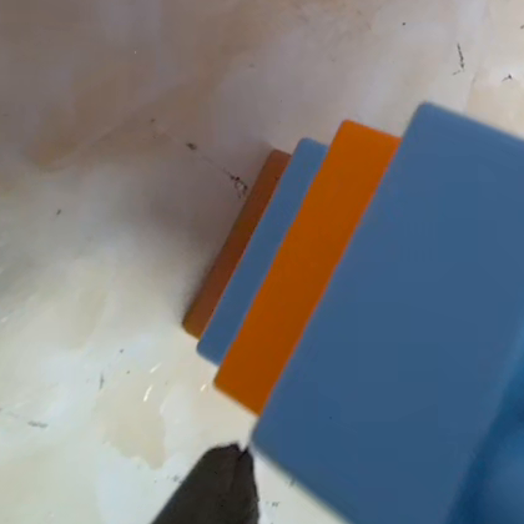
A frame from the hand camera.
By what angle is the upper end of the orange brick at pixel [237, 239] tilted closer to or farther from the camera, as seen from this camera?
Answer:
5 degrees farther from the camera
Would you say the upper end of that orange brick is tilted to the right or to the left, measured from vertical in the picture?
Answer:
to the right
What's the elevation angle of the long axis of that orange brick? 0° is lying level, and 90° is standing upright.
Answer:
1 degree
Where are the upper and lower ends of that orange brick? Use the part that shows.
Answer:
[282, 149] and [188, 335]
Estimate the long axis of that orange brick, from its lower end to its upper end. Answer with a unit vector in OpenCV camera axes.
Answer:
(0.45, -0.89, 0.08)
